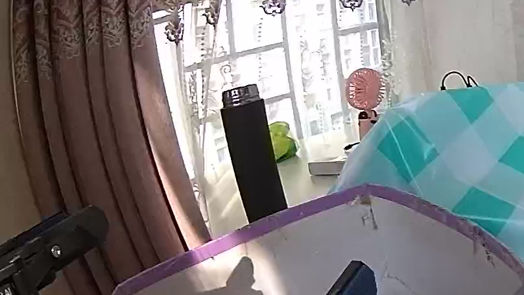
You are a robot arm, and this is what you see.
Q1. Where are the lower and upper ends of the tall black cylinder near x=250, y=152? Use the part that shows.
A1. x=268, y=217 and x=238, y=86

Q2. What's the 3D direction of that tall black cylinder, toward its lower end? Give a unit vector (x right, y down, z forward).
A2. [0.23, 0.95, 0.19]

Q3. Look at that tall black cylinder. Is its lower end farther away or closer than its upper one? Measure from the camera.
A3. farther away

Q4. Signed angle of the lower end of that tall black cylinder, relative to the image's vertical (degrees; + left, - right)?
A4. -13

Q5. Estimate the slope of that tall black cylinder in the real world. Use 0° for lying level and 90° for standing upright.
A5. 88 deg

